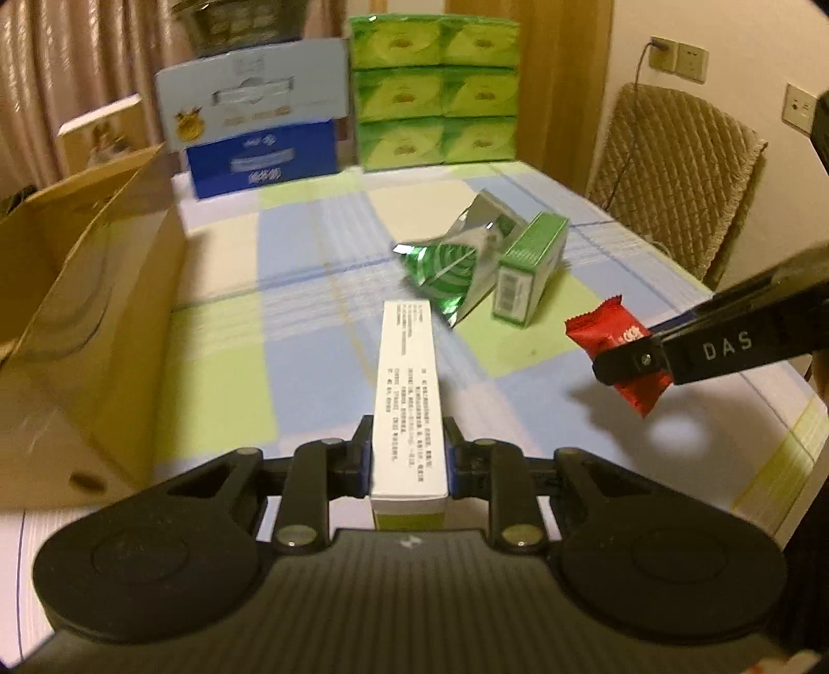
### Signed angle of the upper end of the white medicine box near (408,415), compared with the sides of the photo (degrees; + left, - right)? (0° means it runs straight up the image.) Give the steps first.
Ends: upper (410,299); lower (406,530)
Result: -1

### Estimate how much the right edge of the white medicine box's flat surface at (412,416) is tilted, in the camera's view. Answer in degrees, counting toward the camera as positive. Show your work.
Normal (right, down, forward): (-0.03, -0.83, -0.56)
Result: 2

